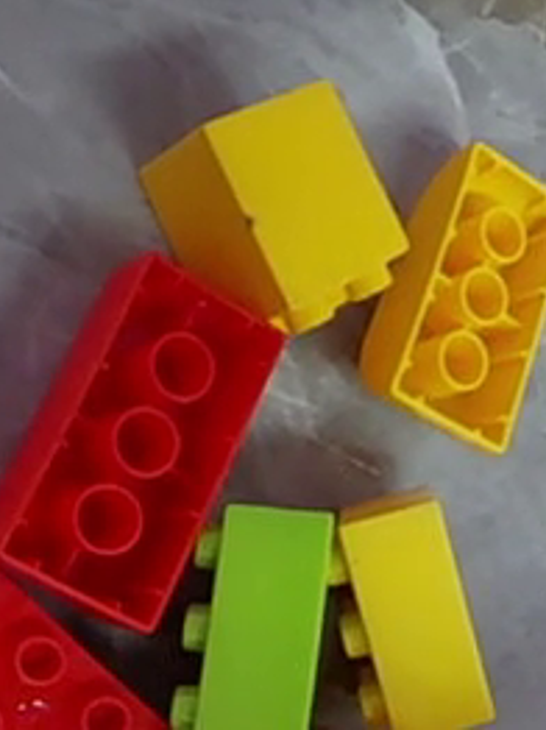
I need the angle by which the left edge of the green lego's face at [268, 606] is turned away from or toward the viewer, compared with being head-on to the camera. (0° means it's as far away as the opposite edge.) 4 degrees toward
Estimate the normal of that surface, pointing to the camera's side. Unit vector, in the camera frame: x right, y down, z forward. x=0.08, y=-0.22, z=-0.97
